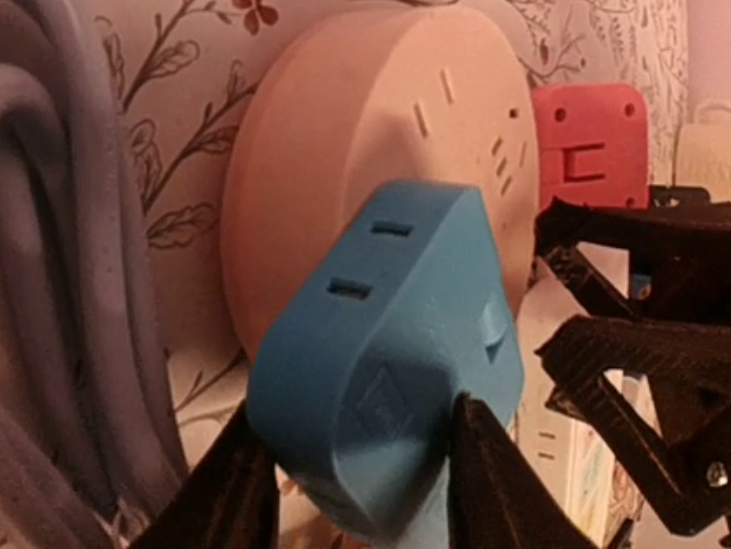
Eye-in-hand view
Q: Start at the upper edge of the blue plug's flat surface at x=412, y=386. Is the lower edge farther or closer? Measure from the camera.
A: farther
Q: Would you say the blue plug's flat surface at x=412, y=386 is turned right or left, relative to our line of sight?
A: right
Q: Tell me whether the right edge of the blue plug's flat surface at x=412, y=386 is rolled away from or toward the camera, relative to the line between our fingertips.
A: away
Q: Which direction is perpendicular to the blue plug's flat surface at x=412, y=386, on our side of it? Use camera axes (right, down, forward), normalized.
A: [0.81, 0.14, -0.57]
